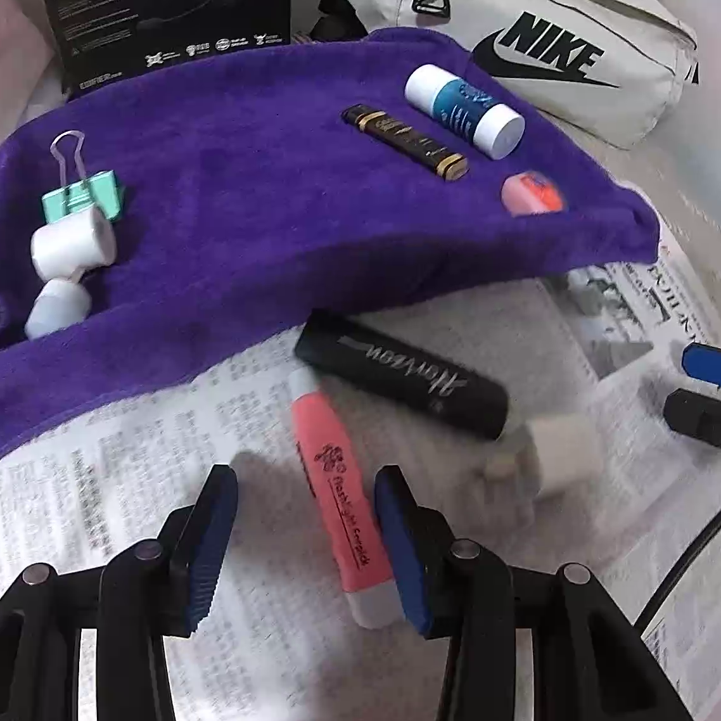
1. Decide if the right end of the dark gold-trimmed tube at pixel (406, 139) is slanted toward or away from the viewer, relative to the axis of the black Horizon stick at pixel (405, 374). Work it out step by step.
Ends: right (465, 176); left (344, 108)
Axis, left to right (right, down, forward): [0.72, 0.66, -0.20]
Other ends: right (506, 425); left (303, 326)
Other axis, left to right: [0.90, 0.43, -0.04]
Result: toward
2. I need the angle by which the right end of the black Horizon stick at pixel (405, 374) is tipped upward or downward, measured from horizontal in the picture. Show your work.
Ends: right (506, 425); left (303, 326)
Result: down by 26°
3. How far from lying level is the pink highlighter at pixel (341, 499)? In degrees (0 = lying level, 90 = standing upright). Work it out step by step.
Ends: upper (299, 368); lower (382, 628)
Axis, lower to upper (right, down, forward): [-0.34, -0.82, 0.46]
Up: [0.12, -0.46, -0.88]
Result: 4°
